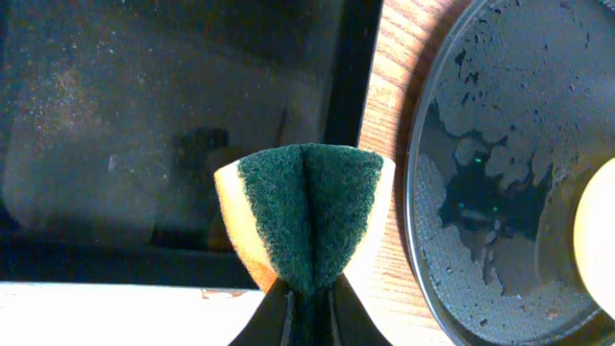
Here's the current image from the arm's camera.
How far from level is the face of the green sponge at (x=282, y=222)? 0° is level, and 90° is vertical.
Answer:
31°
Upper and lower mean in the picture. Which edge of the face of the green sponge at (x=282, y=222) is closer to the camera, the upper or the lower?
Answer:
The lower edge
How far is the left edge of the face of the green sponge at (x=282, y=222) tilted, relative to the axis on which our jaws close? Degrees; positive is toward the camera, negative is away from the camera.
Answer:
2
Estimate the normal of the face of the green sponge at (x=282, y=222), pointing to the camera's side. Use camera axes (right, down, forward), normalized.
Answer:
(0.03, -0.38, -0.93)
